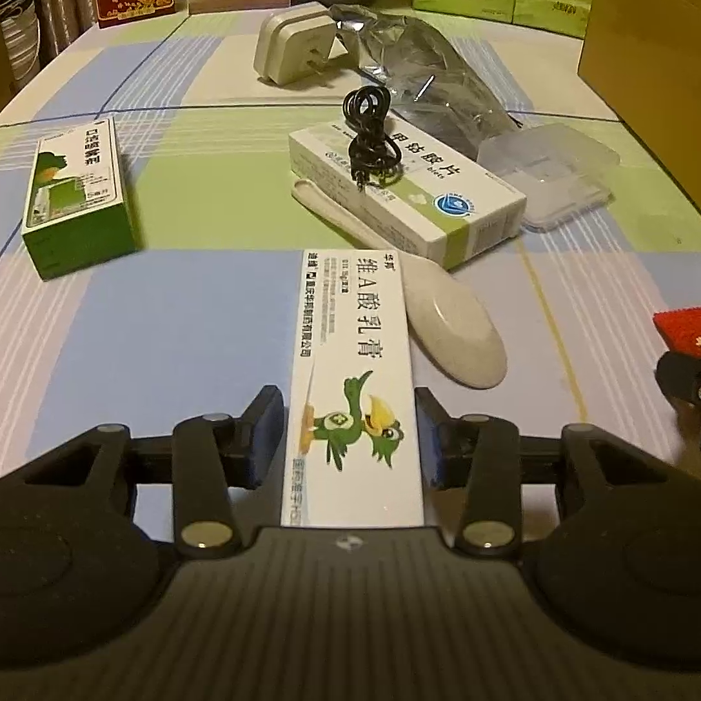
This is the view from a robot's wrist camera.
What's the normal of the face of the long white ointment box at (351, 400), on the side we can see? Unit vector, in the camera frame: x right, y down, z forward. [0.00, -0.59, -0.80]
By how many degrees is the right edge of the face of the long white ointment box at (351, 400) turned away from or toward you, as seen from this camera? 0°
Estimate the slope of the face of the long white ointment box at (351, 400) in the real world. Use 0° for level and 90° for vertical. 2°
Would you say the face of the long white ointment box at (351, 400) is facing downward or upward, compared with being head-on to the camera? Up
